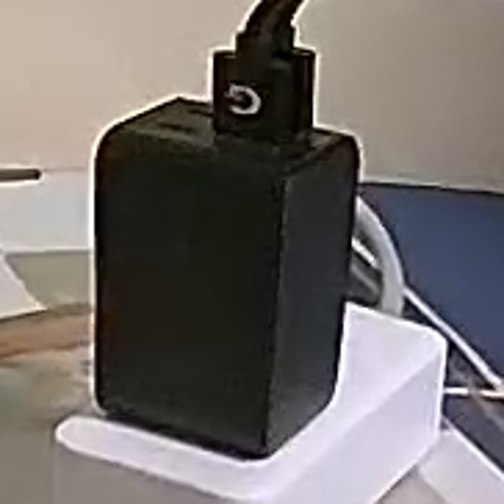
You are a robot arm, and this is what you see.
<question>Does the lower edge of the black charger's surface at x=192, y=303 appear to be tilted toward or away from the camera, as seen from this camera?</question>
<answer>away</answer>
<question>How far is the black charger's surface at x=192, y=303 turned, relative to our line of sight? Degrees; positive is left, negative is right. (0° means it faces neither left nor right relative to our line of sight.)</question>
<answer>23</answer>
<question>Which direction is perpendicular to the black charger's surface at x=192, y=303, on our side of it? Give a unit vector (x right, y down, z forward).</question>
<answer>[-0.35, 0.31, -0.89]</answer>
